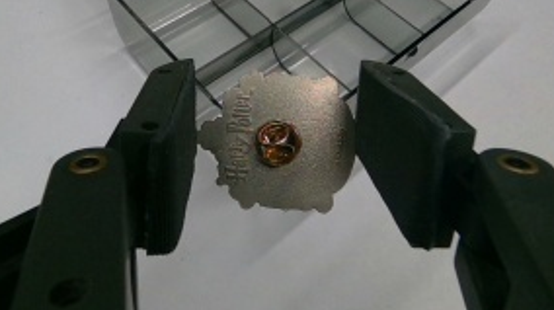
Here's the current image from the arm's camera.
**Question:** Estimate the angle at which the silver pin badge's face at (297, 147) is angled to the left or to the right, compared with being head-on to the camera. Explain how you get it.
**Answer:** Normal (right, down, forward): [0.02, 0.11, -0.99]
Result: 4 degrees right

